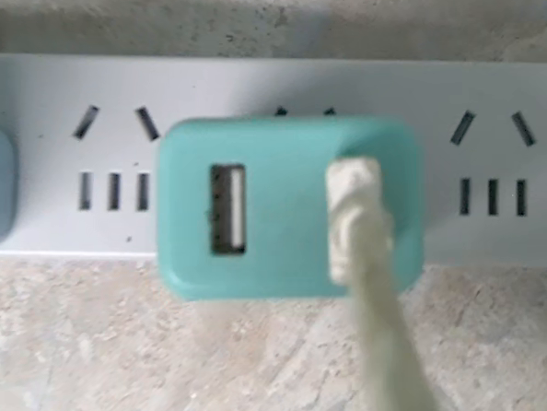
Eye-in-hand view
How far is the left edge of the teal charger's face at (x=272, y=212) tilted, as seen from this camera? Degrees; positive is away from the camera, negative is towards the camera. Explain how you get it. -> Normal (right, down, forward): [-0.08, 0.01, -1.00]
Result: 5
